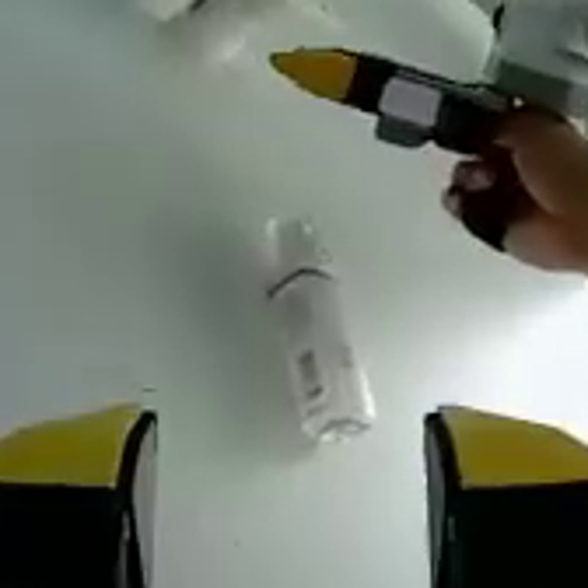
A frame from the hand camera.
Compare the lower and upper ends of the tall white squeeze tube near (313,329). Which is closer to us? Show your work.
Ends: lower (341,439); upper (285,218)
Axis, upper to lower (right, down, forward): x=0.20, y=0.82, z=-0.53
Result: lower
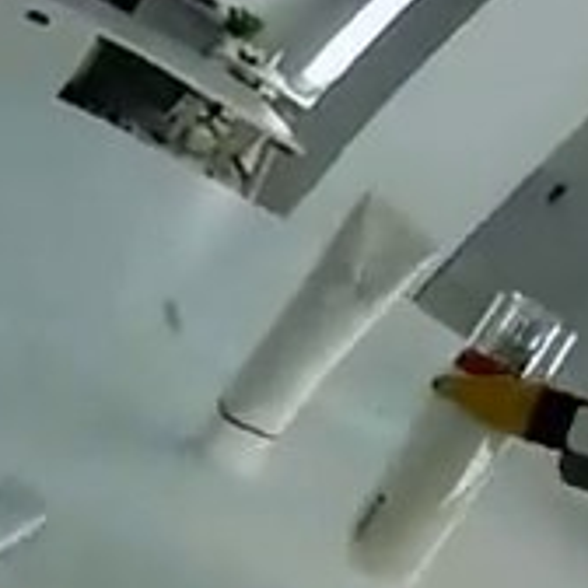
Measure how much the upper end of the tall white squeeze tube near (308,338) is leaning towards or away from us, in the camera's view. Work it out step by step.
Ends: upper (406,217); lower (216,464)
Axis, lower to upper (right, down, forward): x=0.58, y=-0.79, z=-0.22
Result: 15 deg towards
